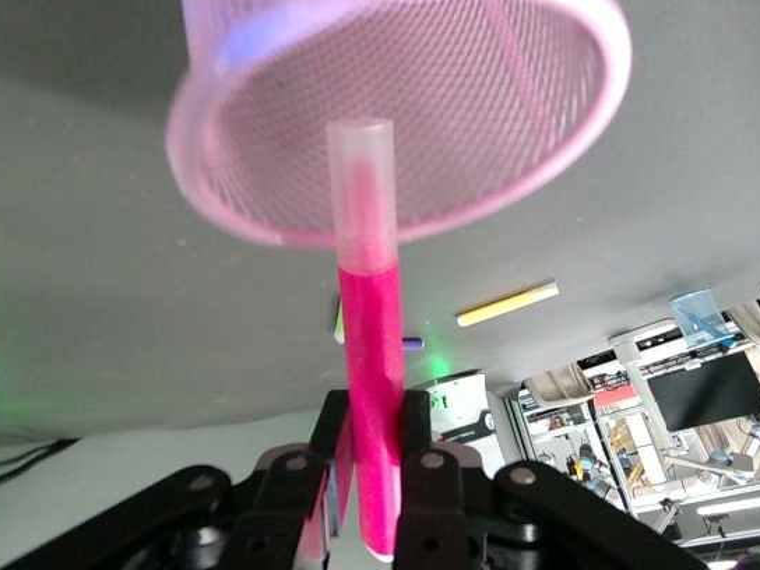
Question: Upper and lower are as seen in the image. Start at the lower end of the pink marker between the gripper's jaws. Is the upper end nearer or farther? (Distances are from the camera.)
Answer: nearer

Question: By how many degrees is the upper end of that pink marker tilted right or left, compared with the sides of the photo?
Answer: left by 3°

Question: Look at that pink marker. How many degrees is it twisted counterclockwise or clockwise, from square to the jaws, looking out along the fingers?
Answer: counterclockwise by 1°

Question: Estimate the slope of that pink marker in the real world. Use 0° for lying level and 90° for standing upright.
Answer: 53°

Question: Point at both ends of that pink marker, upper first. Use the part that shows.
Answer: (361, 118) and (385, 561)

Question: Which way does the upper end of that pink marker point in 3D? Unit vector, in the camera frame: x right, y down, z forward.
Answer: [-0.05, -0.96, -0.29]

